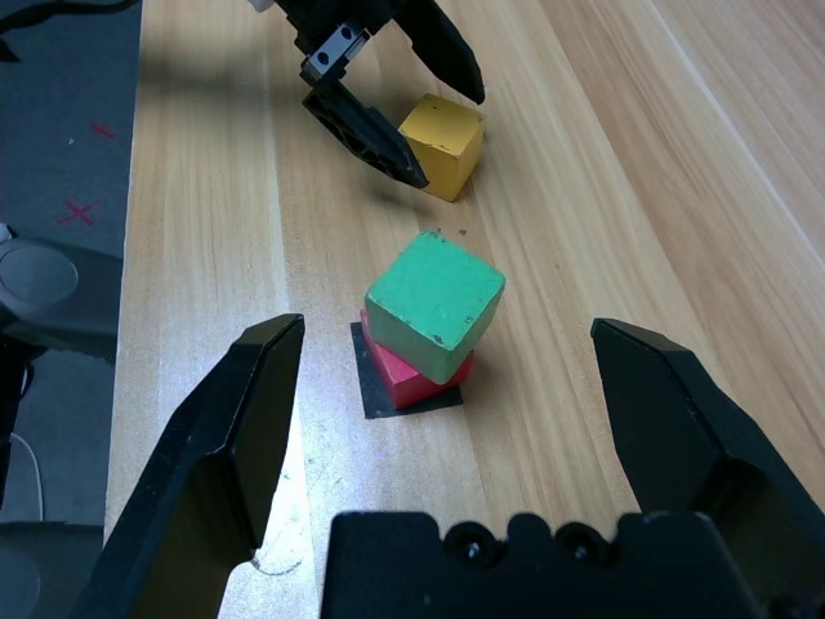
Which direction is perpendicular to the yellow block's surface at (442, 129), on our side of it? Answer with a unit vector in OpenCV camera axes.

x=0.01, y=-0.46, z=-0.89

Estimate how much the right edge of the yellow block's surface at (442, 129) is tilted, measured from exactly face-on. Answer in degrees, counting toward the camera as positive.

-4

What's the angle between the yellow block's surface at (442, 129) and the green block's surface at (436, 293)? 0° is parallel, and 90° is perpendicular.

1°

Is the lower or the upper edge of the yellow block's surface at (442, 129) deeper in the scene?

Upper

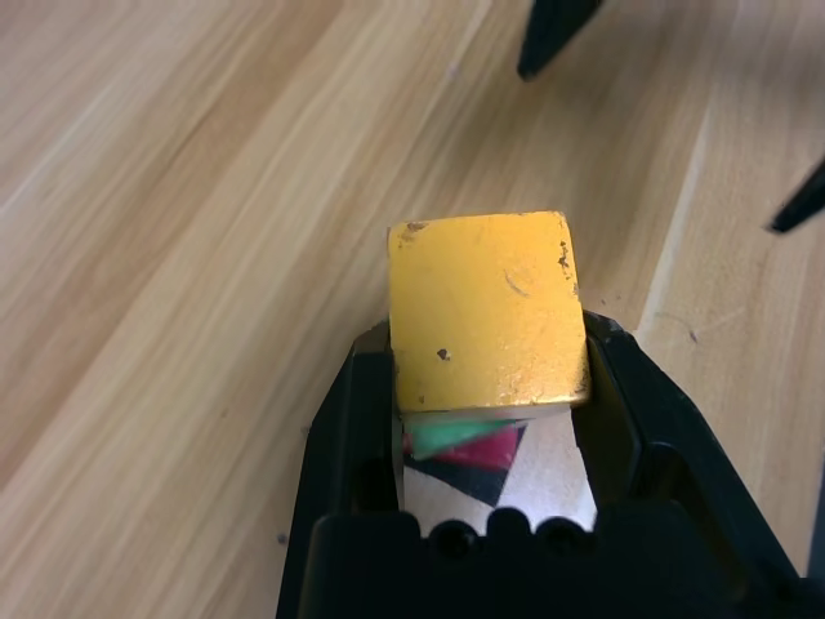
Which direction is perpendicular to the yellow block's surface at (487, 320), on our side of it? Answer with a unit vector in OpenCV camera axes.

x=-0.07, y=-0.24, z=-0.97

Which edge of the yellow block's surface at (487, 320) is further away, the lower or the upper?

Upper

